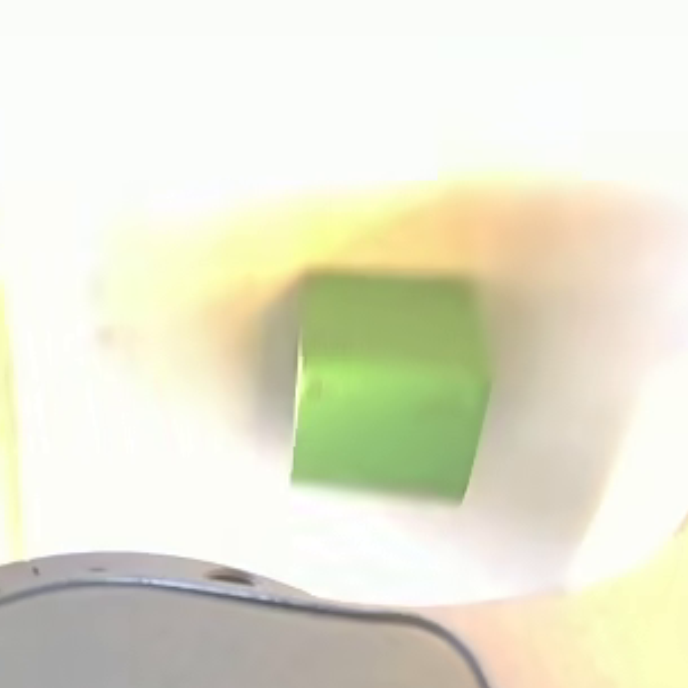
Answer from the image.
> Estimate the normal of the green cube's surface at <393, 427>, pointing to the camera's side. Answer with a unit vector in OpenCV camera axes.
x=0.01, y=0.52, z=-0.86
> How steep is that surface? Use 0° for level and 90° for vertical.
7°.
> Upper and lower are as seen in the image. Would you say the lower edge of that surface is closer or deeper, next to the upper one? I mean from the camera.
Deeper.
